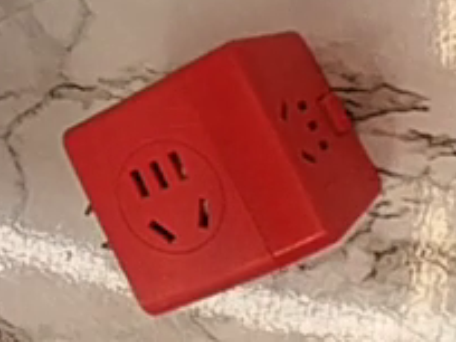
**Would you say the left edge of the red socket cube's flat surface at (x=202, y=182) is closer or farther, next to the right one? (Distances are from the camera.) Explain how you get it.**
Normal (right, down, forward): (-0.39, 0.19, -0.90)
Result: farther

